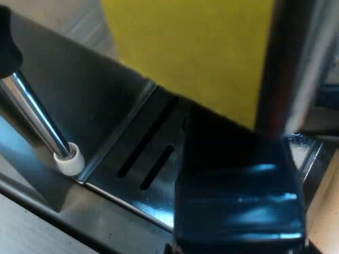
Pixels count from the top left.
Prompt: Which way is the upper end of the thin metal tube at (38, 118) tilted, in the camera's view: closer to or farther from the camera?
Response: Closer.

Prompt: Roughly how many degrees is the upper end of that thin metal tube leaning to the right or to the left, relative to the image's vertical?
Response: 36 degrees left.

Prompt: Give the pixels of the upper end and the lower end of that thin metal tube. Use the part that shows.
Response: (7, 76) and (66, 157)

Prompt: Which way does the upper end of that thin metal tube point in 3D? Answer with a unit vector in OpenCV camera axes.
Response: x=-0.06, y=-0.47, z=-0.88

